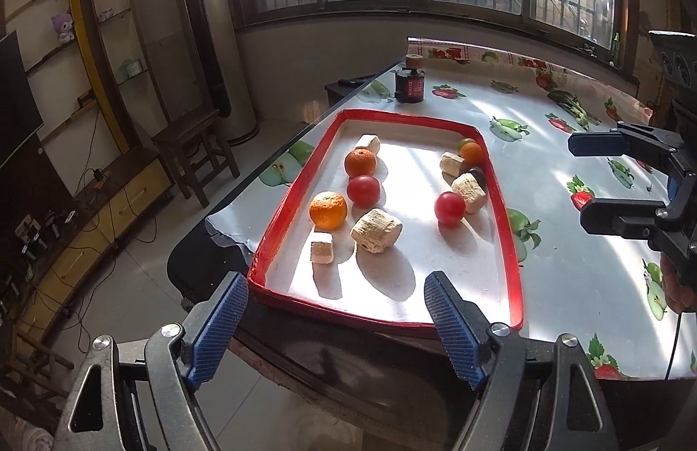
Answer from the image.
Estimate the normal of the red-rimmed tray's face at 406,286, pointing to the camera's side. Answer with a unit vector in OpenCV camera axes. x=-0.02, y=-0.67, z=-0.74
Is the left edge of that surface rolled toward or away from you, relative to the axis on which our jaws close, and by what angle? 4° away
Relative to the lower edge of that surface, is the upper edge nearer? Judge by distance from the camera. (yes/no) no
